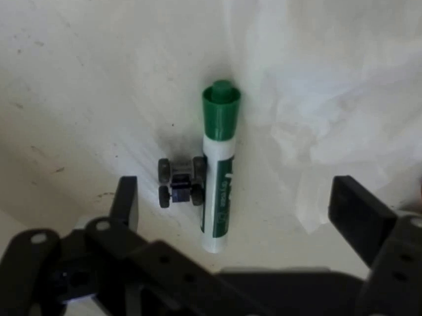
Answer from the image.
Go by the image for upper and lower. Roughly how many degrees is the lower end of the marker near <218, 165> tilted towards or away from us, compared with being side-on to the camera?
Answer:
Away by 44 degrees.
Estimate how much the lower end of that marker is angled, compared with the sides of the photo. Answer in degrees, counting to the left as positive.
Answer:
3
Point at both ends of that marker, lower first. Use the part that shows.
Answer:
<214, 252> and <223, 80>
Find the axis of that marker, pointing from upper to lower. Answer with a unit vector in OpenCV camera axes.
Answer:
x=-0.03, y=0.76, z=0.65
